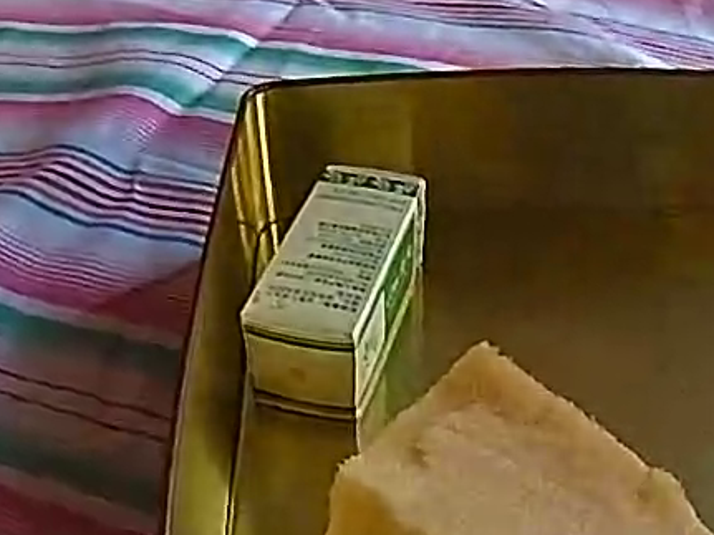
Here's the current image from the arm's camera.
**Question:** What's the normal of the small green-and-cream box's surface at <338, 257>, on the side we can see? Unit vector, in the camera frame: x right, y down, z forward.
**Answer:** (0.00, -0.77, -0.64)

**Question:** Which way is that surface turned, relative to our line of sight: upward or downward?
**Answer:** Up

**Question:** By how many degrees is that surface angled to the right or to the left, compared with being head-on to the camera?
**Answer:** Left by 1 deg

